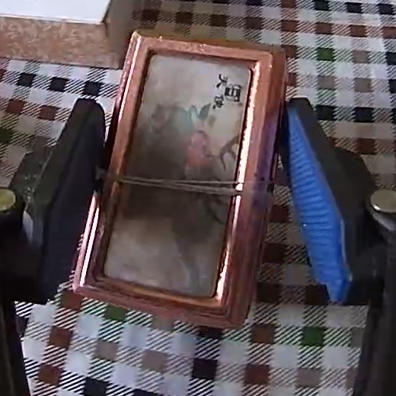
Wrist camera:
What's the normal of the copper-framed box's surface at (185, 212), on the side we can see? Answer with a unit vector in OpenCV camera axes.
[-0.16, -0.10, -0.98]

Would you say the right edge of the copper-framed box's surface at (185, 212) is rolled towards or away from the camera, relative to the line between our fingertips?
towards

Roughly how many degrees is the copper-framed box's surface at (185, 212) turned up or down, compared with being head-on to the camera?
4° up

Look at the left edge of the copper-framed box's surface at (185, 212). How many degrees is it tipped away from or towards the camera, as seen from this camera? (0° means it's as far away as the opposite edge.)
11° away

